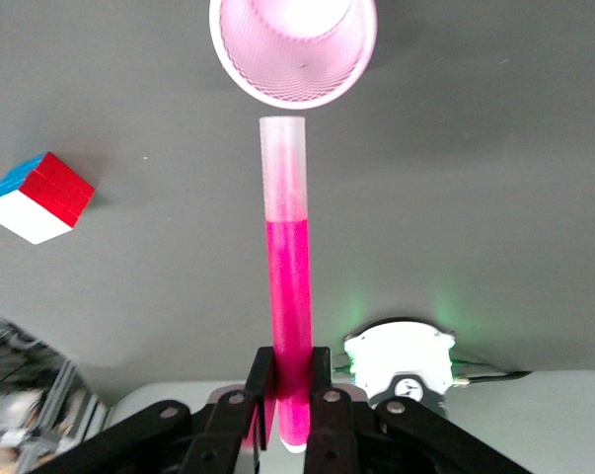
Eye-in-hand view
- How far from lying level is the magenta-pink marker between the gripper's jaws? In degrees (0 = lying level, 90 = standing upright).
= 37°.
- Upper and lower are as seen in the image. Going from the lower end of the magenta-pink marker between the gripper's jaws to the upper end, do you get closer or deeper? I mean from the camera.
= Closer.
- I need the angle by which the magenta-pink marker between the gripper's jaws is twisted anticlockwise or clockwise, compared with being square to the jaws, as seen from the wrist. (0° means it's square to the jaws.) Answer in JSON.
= {"direction": "none", "degrees": 0}
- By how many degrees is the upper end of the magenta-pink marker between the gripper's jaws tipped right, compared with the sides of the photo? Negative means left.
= -2
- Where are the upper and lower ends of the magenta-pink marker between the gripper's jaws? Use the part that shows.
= (285, 116) and (295, 452)
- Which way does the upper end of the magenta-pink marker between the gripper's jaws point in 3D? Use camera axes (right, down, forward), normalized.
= (-0.02, -0.98, -0.19)
